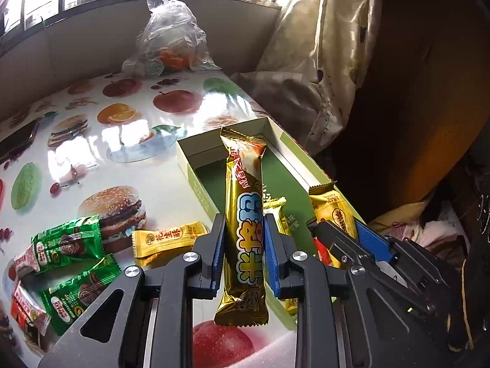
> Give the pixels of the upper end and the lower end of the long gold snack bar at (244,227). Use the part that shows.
(245,127) and (242,326)
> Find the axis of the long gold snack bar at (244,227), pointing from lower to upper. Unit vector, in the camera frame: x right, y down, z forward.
x=0.01, y=-0.91, z=0.40
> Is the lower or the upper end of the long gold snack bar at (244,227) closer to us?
the lower end
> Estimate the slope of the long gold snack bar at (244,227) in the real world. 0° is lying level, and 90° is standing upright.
11°
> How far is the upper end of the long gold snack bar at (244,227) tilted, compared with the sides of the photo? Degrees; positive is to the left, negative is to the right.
-1
